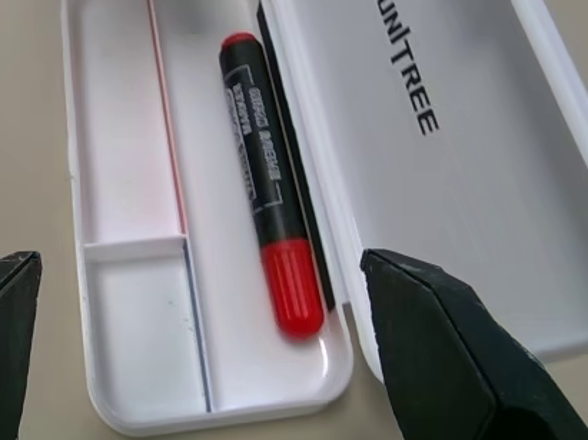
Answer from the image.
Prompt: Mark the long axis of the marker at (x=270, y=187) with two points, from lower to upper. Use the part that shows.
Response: (x=304, y=338) and (x=235, y=33)

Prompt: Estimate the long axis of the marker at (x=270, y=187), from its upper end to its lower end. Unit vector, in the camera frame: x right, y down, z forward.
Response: (0.21, 0.92, -0.33)

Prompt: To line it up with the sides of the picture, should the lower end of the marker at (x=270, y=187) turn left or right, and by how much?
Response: Turn it left by 13°.

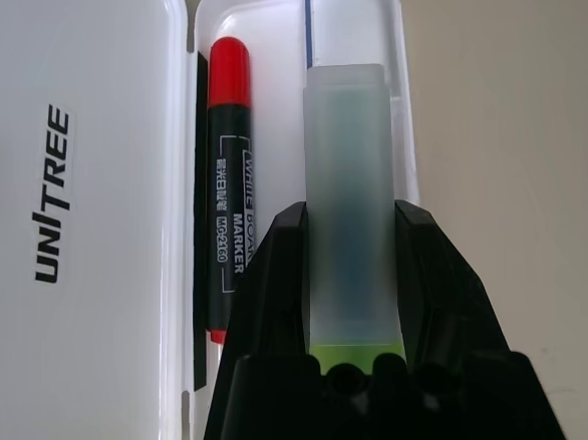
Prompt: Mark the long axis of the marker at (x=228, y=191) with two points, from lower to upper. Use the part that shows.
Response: (x=224, y=343) and (x=234, y=38)

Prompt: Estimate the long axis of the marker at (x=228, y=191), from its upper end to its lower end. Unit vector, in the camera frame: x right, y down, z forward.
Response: (0.00, 0.99, -0.16)

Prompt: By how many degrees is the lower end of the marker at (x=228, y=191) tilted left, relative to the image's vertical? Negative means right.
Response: 2

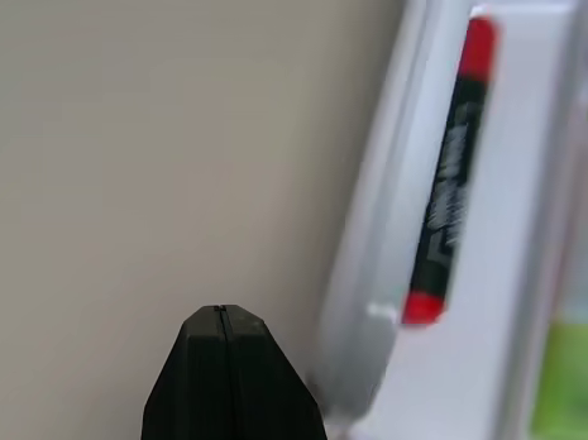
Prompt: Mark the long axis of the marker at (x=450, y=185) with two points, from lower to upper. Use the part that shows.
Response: (x=419, y=327) and (x=487, y=17)

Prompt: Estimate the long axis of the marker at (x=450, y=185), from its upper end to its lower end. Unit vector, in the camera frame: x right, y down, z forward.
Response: (-0.25, 0.83, -0.49)

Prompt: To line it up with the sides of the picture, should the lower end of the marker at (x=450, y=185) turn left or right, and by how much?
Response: Turn it right by 12°.

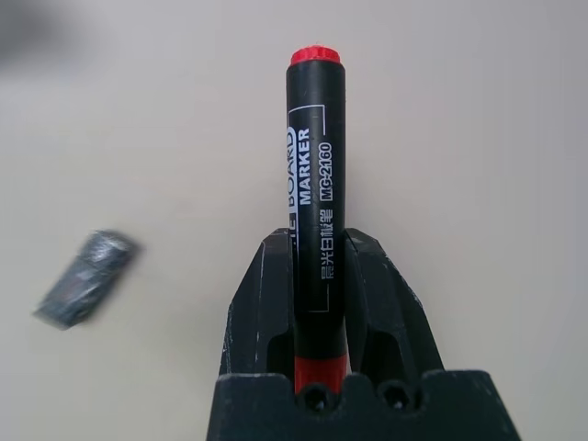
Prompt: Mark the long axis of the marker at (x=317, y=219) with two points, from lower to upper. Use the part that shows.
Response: (x=319, y=393) and (x=314, y=46)

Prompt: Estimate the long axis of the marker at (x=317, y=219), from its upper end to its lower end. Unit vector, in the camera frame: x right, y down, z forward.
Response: (0.01, 1.00, 0.00)

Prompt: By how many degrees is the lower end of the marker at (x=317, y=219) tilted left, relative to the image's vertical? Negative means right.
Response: -1

